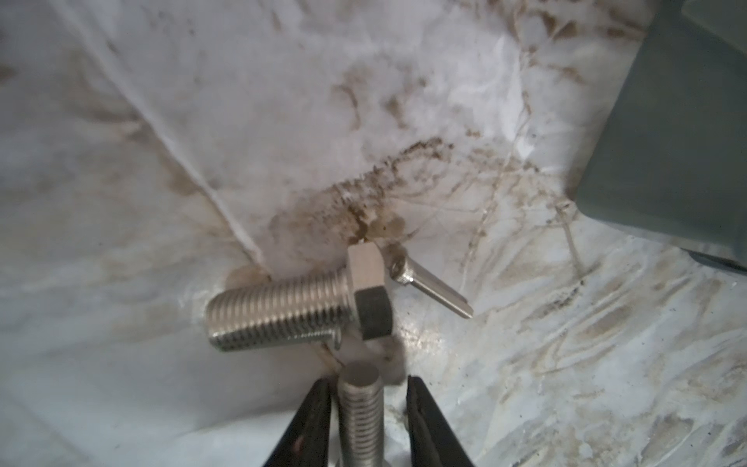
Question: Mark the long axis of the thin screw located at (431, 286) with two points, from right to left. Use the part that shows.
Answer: (473, 313) and (393, 261)

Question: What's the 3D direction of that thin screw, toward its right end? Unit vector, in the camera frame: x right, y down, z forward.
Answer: x=0.78, y=0.50, z=0.38

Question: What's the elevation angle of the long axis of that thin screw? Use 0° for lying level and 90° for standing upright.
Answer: 5 degrees

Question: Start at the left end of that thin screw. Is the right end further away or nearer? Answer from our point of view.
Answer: further away

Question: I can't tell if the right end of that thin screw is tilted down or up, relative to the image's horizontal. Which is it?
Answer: down

